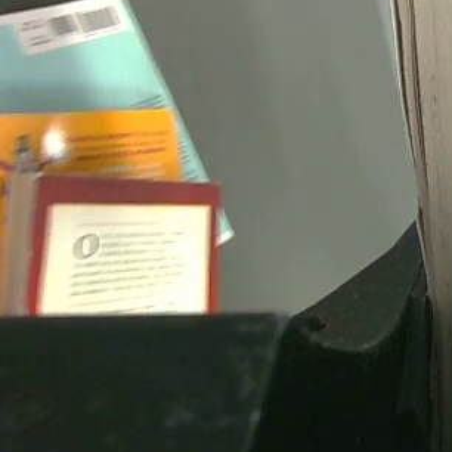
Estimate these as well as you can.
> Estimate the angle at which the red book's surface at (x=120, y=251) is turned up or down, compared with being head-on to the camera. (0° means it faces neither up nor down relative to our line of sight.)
Down by 3 degrees.
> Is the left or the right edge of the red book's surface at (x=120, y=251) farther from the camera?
Right.
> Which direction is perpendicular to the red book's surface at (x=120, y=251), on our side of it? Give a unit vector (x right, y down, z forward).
x=0.68, y=0.01, z=-0.73
